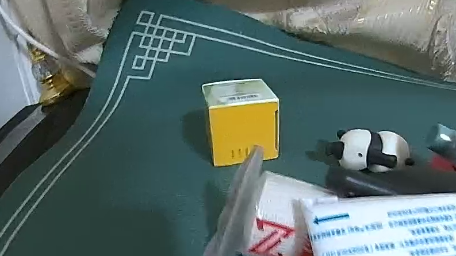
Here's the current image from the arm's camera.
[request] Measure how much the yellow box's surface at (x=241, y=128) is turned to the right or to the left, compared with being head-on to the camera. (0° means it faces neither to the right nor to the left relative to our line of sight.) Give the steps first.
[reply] Normal (right, down, forward): x=0.15, y=0.39, z=-0.91
Result: Right by 11°
